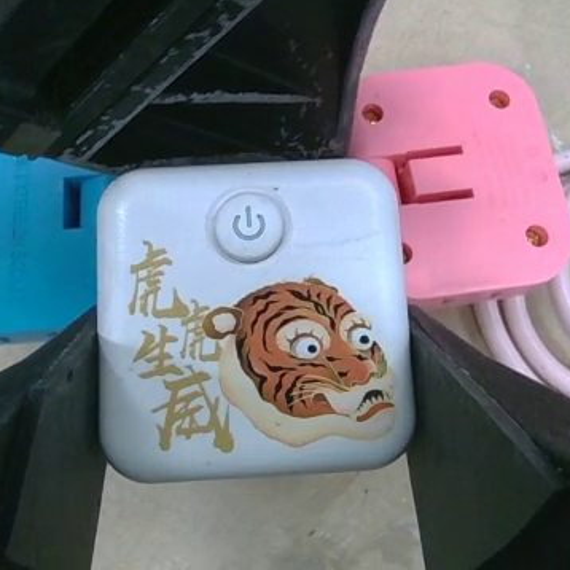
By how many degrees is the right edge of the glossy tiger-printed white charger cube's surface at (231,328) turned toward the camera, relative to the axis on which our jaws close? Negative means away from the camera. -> -2
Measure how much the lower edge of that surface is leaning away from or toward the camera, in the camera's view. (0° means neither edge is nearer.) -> 0 deg
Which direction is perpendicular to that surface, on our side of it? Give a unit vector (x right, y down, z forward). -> [0.06, -0.07, -1.00]
